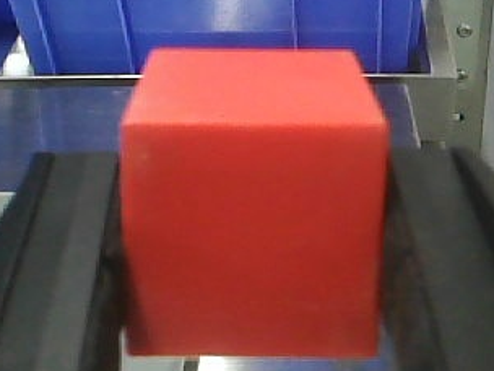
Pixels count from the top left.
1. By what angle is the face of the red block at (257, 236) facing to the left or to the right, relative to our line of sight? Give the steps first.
Normal (right, down, forward): [0.10, 0.62, -0.78]
Result: 8 deg to the right
